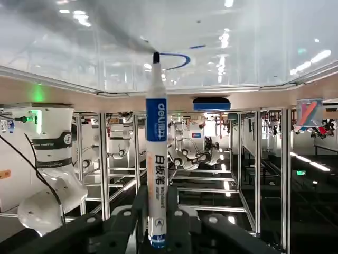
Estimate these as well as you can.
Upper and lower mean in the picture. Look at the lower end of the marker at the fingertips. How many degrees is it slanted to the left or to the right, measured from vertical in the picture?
1 degree to the right
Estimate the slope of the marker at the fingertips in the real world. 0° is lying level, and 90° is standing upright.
87 degrees
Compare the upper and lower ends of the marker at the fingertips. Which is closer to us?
The upper end
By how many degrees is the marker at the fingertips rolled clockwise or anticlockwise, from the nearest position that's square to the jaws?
0 degrees
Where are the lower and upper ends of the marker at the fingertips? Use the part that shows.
158,248 and 155,52
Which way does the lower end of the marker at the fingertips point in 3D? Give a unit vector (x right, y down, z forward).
[0.01, 0.99, 0.11]
